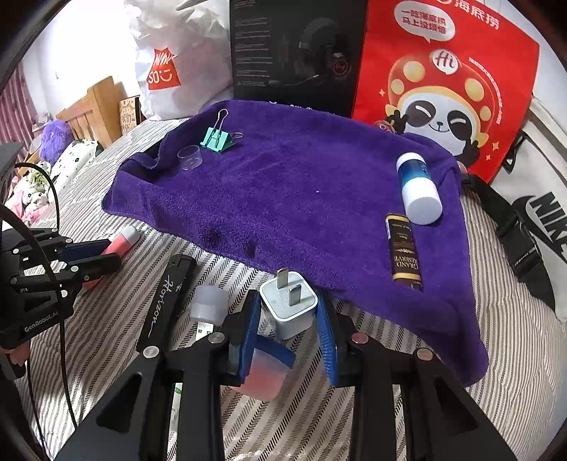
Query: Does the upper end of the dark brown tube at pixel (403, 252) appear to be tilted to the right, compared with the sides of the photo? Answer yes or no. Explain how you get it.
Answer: Ends: upper (394, 213); lower (409, 293)
Result: No
